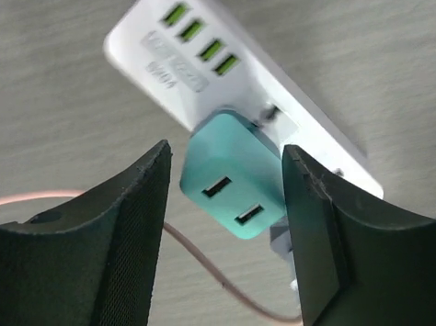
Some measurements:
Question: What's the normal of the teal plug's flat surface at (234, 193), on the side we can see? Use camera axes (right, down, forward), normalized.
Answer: [0.02, 0.60, -0.80]

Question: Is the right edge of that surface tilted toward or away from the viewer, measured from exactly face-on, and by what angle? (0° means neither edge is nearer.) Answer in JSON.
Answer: {"direction": "away", "degrees": 5}

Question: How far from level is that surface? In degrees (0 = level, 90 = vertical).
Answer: 7 degrees

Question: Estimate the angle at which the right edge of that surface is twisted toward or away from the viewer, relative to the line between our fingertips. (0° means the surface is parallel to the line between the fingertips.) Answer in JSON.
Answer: {"direction": "away", "degrees": 3}

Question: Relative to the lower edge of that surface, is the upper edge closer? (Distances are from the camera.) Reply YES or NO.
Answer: YES

